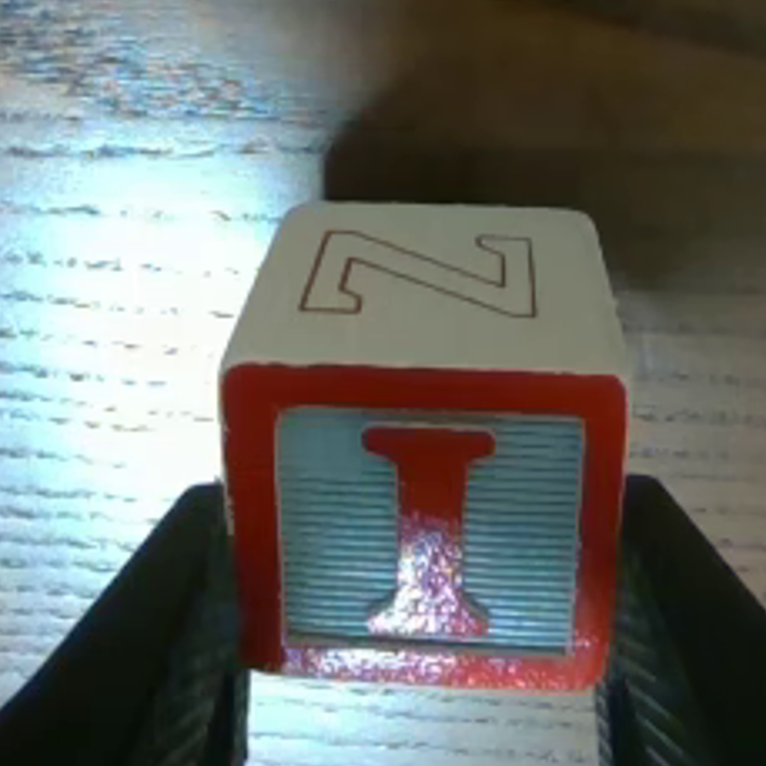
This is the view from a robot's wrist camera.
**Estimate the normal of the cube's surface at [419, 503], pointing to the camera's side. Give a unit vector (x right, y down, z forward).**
[-0.07, 0.49, -0.87]

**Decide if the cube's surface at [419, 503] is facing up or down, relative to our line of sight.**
Down

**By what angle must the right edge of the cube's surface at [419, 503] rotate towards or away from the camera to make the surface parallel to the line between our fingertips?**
Turn it away from the camera by 2 degrees

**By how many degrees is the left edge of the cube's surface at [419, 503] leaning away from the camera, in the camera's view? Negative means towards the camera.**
3

